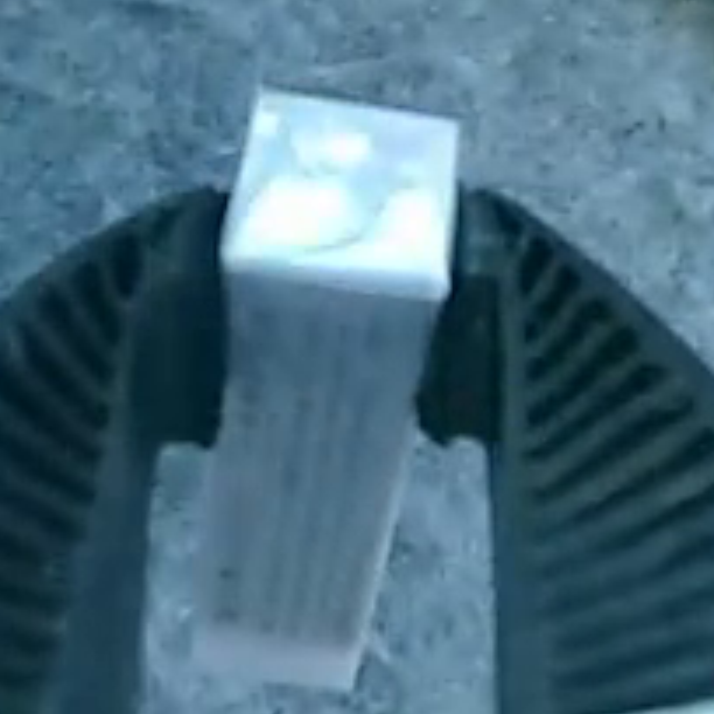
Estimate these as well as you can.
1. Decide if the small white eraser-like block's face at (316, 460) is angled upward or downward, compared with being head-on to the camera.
Down.
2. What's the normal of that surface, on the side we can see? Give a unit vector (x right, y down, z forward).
(-0.06, 0.73, -0.68)
